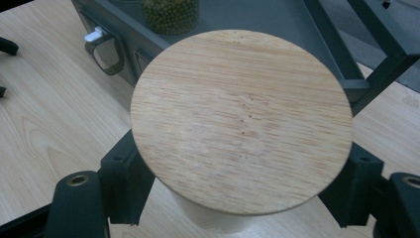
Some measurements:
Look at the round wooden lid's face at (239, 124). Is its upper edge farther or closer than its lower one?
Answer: farther
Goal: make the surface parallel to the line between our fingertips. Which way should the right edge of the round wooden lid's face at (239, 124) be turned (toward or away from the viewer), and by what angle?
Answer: turn it toward the viewer by 1°
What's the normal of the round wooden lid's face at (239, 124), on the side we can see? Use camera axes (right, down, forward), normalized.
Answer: [0.02, -0.48, -0.88]
